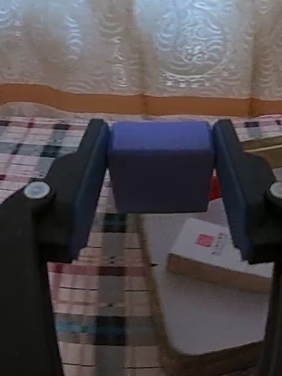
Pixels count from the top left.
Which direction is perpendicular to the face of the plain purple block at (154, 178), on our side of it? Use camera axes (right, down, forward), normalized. x=-0.08, y=0.75, z=-0.65
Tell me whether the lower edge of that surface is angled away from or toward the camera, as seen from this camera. Away
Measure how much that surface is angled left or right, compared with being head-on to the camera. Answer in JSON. {"direction": "left", "degrees": 4}
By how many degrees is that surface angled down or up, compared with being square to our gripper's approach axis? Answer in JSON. {"direction": "down", "degrees": 9}
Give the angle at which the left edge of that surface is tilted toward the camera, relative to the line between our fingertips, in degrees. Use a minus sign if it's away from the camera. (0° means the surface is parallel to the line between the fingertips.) -3
